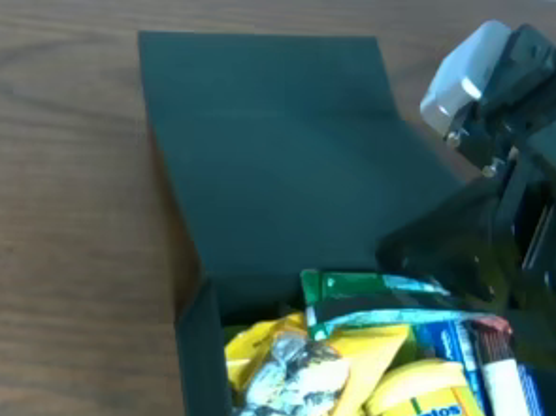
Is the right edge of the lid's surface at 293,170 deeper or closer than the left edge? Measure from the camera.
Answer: Deeper
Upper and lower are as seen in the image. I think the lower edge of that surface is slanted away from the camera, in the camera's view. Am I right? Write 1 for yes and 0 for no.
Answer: 0
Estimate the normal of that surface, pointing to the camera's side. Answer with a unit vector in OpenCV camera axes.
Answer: [0.20, -0.83, -0.52]
